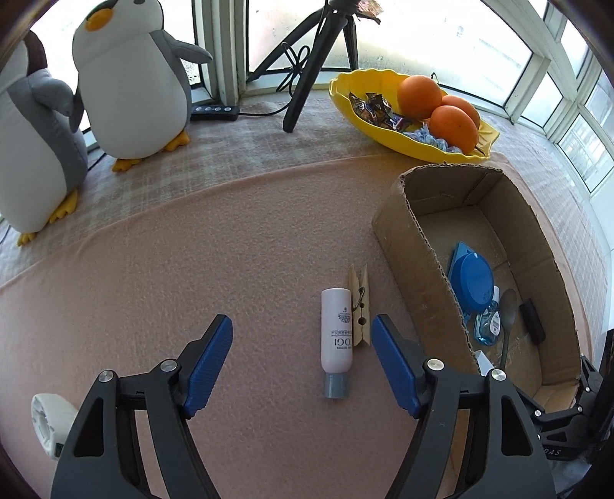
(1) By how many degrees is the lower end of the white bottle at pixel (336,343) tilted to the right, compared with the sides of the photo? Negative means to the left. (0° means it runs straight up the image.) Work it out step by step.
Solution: Ends: lower (333,398); upper (337,288)
Result: -2
